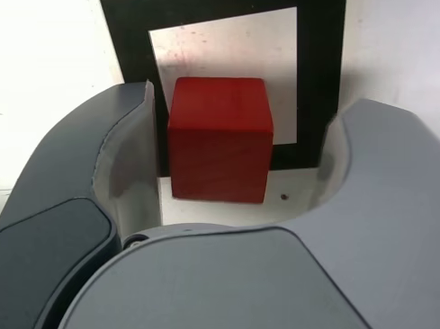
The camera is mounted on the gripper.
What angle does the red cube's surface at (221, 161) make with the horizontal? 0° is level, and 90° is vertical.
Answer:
11°
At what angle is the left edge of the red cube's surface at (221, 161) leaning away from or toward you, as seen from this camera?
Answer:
0°
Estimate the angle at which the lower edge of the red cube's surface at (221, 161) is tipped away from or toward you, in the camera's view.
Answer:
away by 31°
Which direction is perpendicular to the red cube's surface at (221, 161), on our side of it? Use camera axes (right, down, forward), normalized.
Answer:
x=0.00, y=0.52, z=-0.85
